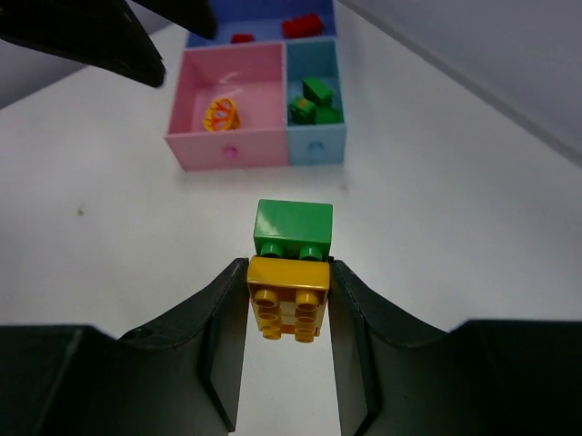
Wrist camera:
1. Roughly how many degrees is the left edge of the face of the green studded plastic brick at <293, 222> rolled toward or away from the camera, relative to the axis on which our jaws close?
0 degrees
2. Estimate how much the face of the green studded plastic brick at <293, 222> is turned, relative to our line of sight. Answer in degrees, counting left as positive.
0
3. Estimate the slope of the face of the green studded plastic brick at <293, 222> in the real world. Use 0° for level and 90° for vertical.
6 degrees
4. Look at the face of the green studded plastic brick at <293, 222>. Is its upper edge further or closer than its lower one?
Further
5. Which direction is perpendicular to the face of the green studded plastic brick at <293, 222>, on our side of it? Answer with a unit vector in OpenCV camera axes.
x=-0.01, y=-0.54, z=-0.84
